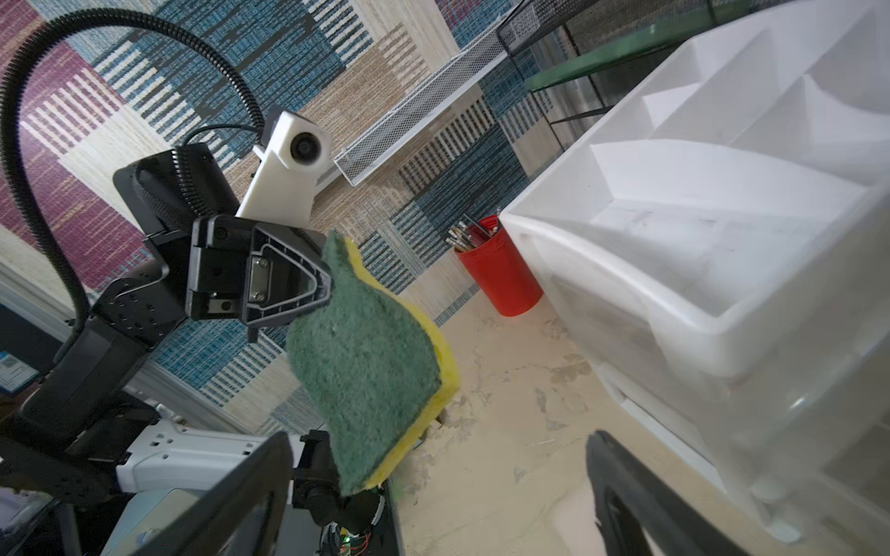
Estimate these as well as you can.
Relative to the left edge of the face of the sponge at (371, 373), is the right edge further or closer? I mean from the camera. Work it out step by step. Normal (right, down, forward): [-0.58, -0.24, -0.78]
Result: closer
